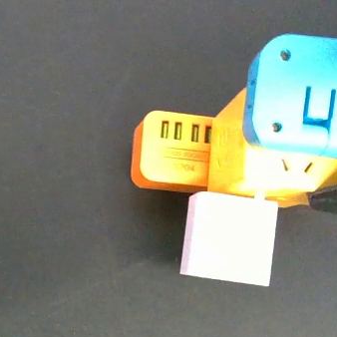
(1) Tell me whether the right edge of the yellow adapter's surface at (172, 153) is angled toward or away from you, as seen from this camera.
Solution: Away.
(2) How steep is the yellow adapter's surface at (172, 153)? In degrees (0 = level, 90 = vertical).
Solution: 15°.
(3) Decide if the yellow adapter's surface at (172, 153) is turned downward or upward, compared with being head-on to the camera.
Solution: Up.
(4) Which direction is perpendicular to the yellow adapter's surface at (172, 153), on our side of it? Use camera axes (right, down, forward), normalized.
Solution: [0.23, -0.25, -0.94]
